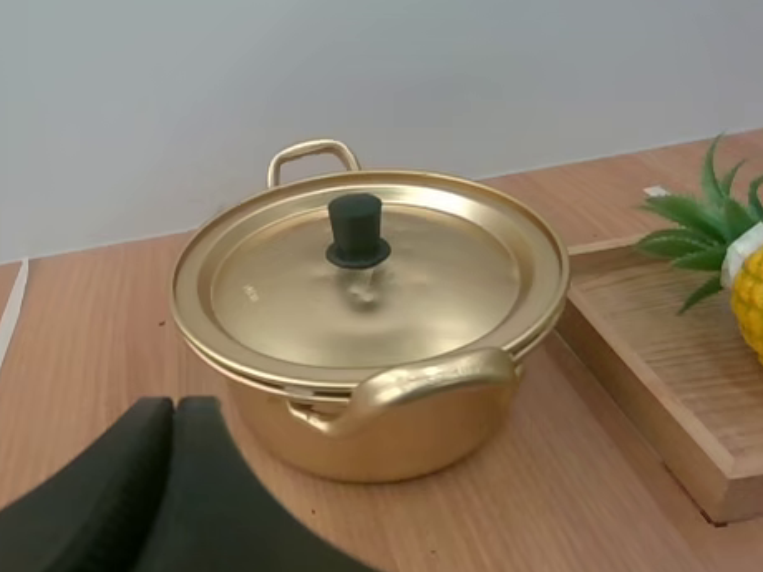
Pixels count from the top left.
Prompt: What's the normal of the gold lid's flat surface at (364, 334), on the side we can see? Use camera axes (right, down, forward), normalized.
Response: (-0.04, -0.82, -0.57)

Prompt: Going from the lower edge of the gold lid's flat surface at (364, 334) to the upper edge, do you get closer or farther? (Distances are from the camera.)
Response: farther

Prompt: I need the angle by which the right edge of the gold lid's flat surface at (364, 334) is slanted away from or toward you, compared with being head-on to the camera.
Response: toward by 5 deg

